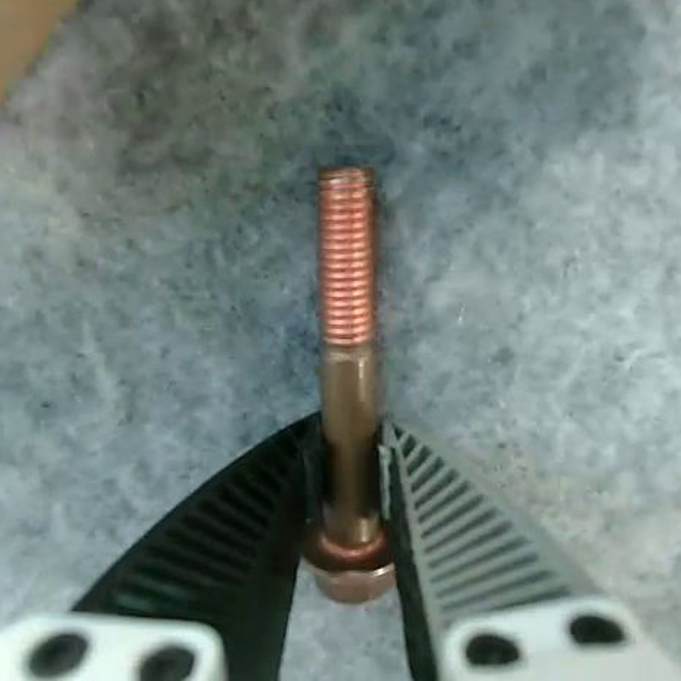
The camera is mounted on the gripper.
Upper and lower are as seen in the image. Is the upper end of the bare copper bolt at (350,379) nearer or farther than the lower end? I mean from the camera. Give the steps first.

Ends: upper (348,168); lower (352,601)
Axis, lower to upper (right, down, forward): (-0.01, -0.97, -0.24)
Result: nearer

